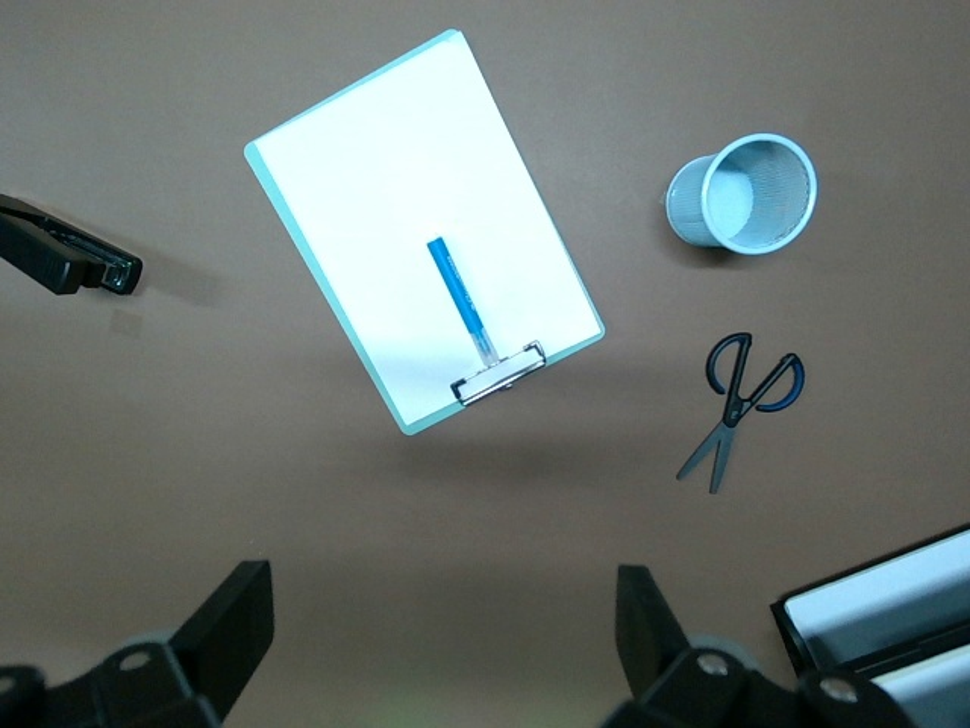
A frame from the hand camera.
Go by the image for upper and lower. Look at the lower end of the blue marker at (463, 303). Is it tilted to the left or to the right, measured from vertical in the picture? right
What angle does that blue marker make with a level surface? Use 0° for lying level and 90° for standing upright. 3°
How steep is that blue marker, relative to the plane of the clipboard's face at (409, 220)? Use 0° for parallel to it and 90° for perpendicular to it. 4°
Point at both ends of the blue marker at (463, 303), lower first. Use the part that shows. (493, 364) and (433, 240)
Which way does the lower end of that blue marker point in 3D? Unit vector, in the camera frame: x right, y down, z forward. (0.43, 0.88, 0.22)
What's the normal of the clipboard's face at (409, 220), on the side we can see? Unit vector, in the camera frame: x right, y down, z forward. (-0.01, 0.18, -0.98)
